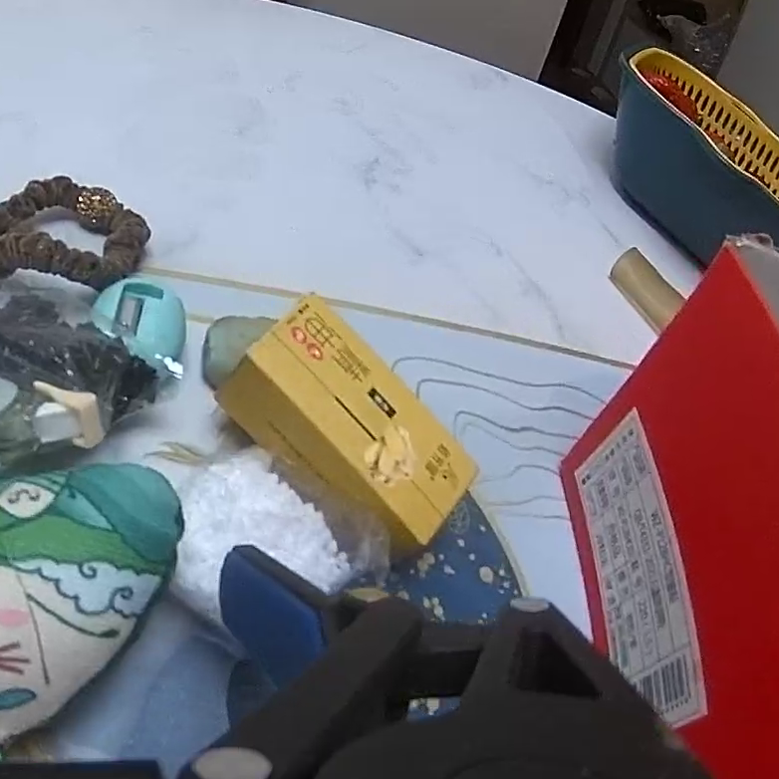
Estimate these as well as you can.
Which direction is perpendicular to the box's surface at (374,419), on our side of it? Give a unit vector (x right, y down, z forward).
x=0.43, y=-0.37, z=-0.82
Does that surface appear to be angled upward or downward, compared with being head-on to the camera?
Up
